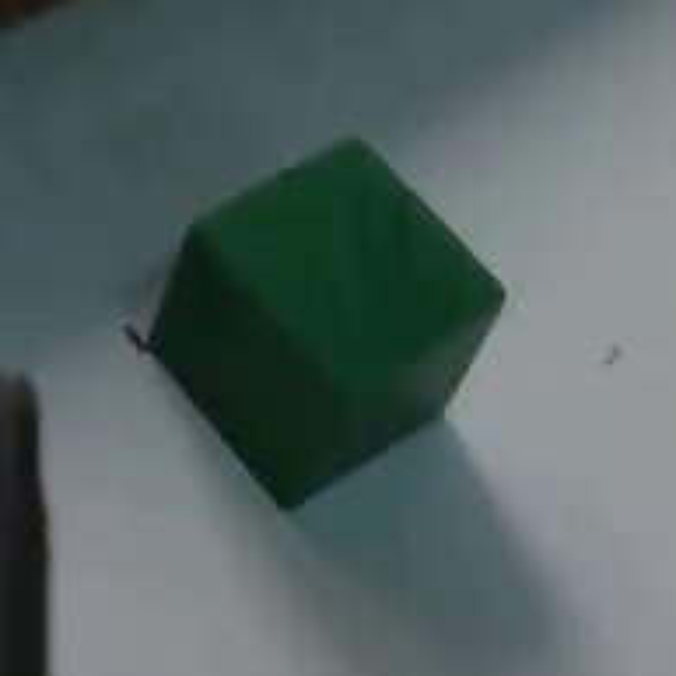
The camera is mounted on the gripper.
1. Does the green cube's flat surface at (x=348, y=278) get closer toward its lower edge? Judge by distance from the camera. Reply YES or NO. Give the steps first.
Normal (right, down, forward): (0.28, -0.52, -0.81)
Result: YES
